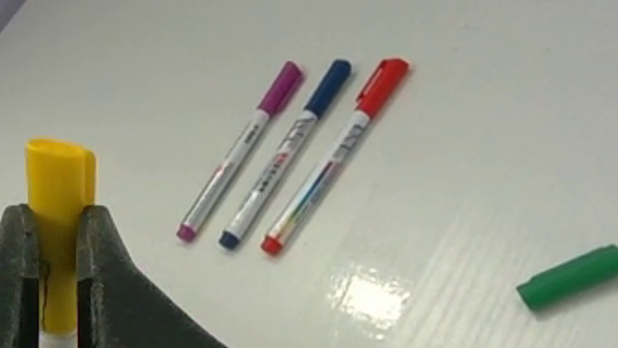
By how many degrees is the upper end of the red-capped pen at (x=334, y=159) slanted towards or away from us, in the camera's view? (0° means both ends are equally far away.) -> Away by 22 deg.
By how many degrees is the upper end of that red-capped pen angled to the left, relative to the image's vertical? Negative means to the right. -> -34
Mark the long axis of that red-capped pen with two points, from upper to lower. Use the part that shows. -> (x=401, y=59) and (x=269, y=255)
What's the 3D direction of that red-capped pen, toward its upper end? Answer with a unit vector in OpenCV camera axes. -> (0.51, -0.79, 0.34)
